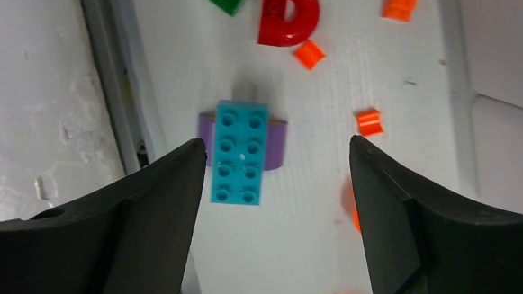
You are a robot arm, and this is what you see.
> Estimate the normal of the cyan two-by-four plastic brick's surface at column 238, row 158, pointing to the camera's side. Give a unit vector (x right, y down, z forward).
(-0.03, 0.28, -0.96)
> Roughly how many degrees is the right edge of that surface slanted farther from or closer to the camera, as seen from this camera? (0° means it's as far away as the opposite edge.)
6° closer
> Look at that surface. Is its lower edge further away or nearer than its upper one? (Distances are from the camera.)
further away
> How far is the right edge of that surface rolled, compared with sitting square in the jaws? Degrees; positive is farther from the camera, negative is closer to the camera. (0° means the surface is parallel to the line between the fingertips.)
3
